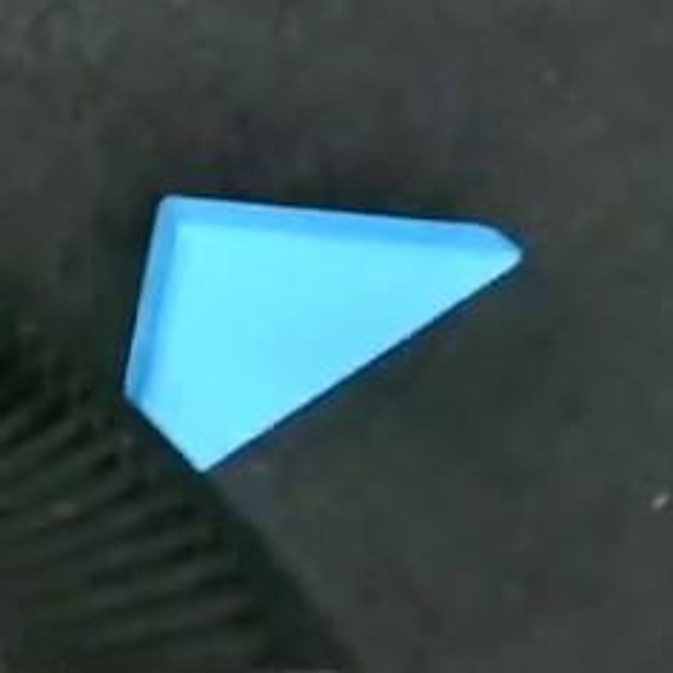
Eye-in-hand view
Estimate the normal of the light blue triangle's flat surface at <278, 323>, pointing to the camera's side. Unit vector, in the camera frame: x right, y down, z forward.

[0.32, 0.49, -0.81]

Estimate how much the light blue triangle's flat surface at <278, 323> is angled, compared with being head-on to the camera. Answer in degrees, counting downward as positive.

30

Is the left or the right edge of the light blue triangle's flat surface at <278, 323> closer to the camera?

left

